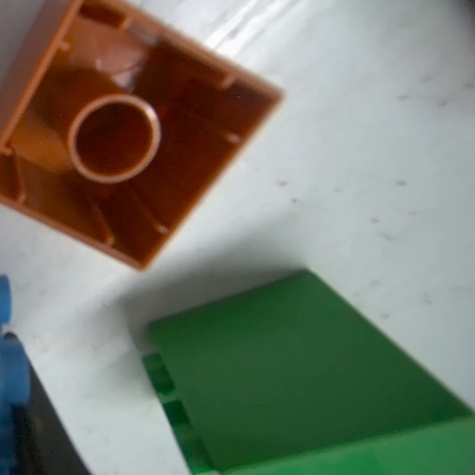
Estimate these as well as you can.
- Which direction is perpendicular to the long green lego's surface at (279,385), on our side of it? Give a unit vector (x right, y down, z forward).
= (-0.14, -0.70, -0.70)
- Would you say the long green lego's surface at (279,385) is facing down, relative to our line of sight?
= no
